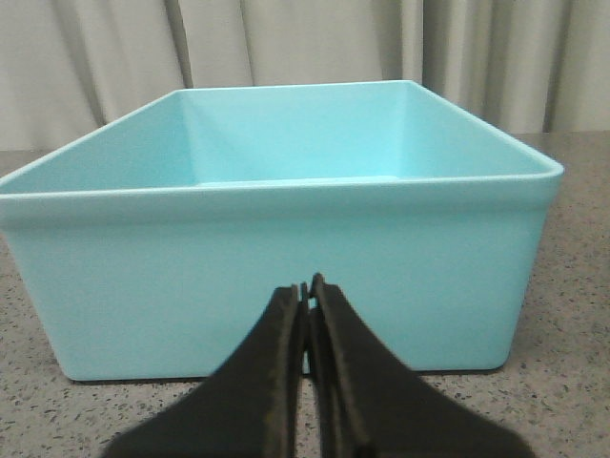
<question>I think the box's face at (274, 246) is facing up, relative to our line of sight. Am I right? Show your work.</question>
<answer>Normal (right, down, forward): (0.00, 0.50, -0.87)
Result: No.</answer>
